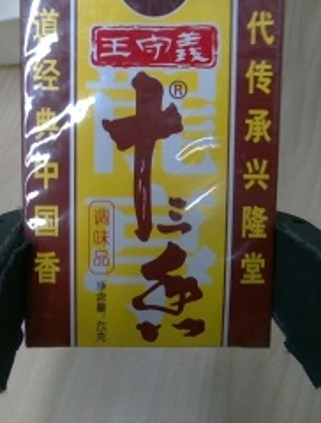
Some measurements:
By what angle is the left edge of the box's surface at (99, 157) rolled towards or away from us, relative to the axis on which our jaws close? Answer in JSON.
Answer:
{"direction": "away", "degrees": 2}
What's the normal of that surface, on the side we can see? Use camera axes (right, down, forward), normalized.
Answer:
x=0.10, y=0.08, z=-0.99
